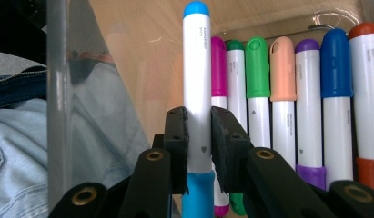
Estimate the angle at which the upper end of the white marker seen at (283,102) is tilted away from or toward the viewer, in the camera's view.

2° away

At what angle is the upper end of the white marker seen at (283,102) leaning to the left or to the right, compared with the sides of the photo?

0°

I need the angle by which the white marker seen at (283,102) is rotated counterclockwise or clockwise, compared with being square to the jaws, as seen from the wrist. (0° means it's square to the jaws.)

1° CCW

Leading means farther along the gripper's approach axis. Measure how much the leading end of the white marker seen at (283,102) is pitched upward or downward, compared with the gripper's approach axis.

72° up

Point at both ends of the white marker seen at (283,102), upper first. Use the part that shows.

(282,36) and (283,167)

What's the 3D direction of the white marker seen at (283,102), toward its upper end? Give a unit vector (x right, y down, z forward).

x=-0.01, y=-1.00, z=0.00

